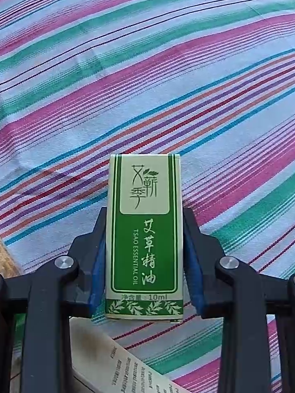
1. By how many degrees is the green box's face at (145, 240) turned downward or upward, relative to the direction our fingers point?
40 deg upward
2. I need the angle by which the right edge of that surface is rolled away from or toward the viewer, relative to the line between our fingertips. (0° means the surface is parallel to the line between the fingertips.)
5 deg toward the viewer
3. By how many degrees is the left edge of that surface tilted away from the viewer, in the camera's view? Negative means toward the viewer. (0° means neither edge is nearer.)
5
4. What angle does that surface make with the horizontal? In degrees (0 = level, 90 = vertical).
6 deg
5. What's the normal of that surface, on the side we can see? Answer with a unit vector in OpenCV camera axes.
[-0.07, -0.25, -0.97]
